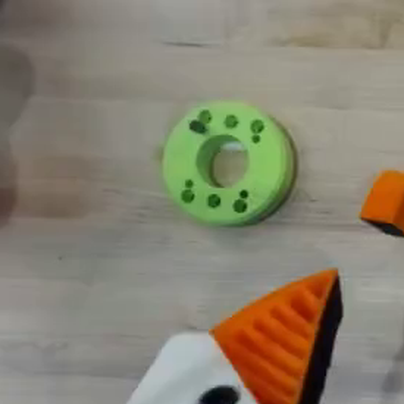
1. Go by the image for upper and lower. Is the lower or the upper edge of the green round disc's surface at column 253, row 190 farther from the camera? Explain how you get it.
Normal (right, down, forward): (-0.46, -0.14, -0.88)
Result: The upper edge.
